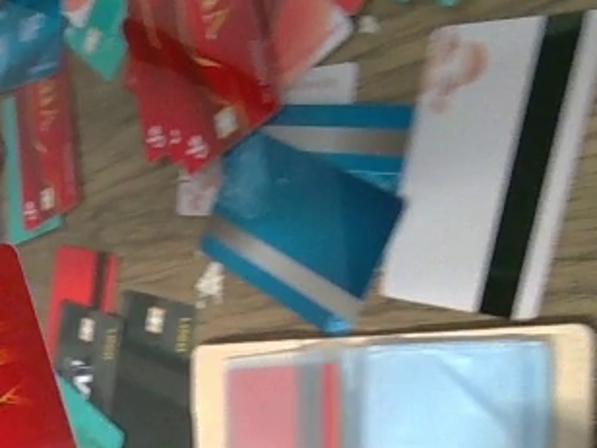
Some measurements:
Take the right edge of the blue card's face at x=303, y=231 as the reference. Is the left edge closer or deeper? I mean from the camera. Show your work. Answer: Normal (right, down, forward): (-0.62, -0.13, -0.77)
Result: Deeper.
